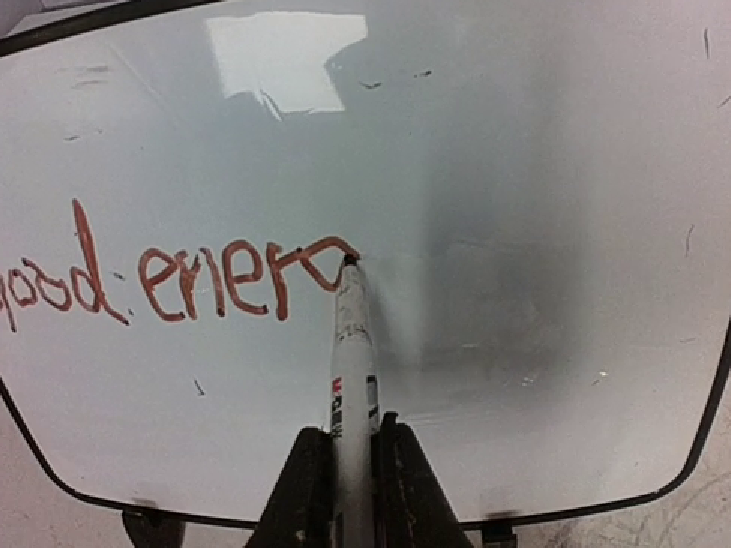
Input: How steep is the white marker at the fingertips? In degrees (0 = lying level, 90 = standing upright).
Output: 29 deg
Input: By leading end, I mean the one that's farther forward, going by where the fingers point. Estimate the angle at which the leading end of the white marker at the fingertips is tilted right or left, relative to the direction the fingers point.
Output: Right by 1 deg
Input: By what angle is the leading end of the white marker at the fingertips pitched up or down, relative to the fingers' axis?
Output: Down by 6 deg
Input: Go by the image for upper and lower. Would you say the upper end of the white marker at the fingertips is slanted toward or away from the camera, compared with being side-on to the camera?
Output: Away
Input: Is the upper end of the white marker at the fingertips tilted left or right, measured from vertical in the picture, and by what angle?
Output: Right by 1 deg
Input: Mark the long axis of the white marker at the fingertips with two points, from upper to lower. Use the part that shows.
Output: column 356, row 260 and column 352, row 547
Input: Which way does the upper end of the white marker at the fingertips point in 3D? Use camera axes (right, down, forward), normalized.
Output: (-0.01, -0.50, 0.87)
